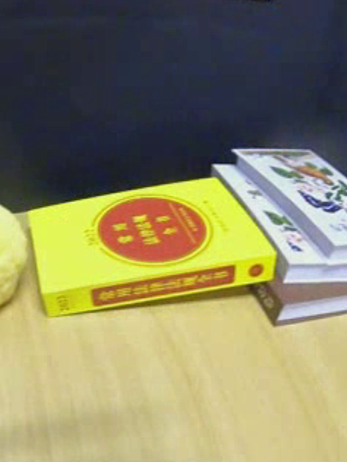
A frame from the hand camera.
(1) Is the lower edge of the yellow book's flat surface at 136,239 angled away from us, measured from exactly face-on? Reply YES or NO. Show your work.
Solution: Normal (right, down, forward): [-0.03, -0.79, -0.61]
Result: NO
